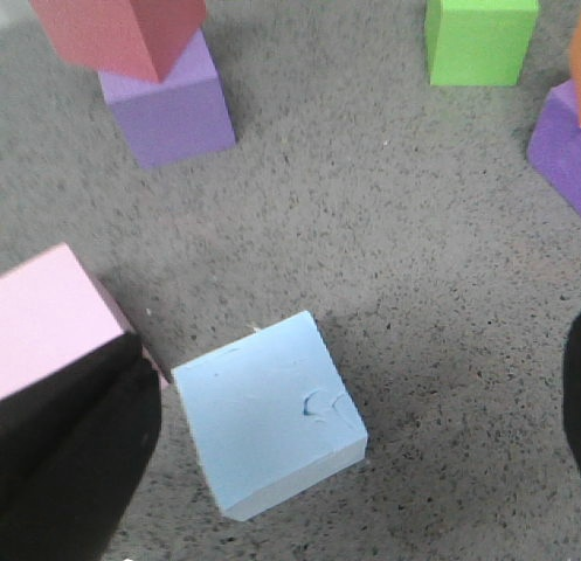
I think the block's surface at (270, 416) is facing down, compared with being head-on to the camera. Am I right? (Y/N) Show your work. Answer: Normal (right, down, forward): [-0.11, -0.46, -0.88]
Result: N
